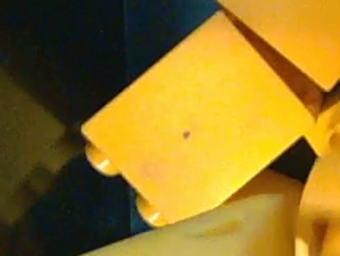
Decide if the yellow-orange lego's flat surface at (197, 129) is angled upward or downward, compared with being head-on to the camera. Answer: Down
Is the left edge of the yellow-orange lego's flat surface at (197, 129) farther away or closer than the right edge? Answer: Farther away
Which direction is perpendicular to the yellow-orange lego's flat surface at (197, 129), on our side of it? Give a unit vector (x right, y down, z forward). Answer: x=-0.28, y=0.26, z=-0.92
